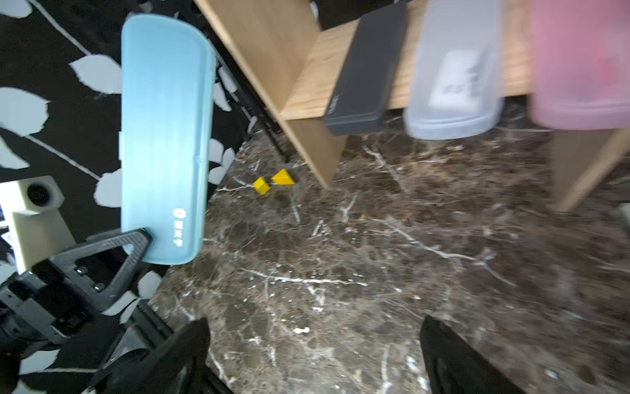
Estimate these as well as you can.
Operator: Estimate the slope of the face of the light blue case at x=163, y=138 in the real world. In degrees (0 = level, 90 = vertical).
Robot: 57°
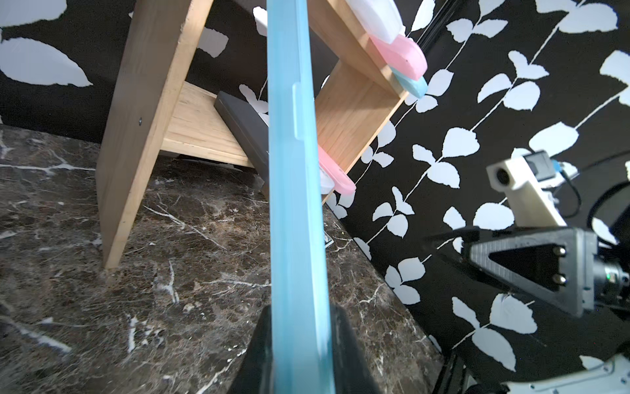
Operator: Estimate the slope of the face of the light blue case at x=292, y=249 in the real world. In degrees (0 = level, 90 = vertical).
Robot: 63°
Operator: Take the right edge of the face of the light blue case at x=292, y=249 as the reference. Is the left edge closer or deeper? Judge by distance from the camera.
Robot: deeper
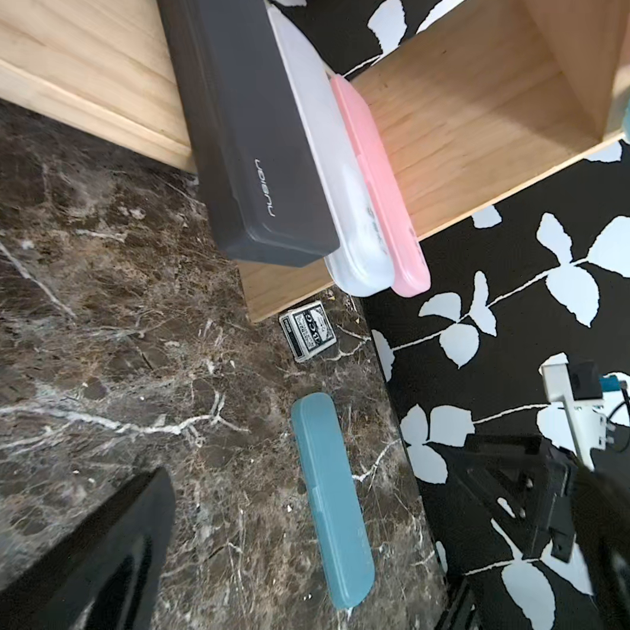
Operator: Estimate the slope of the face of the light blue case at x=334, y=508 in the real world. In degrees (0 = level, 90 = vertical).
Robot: 2°
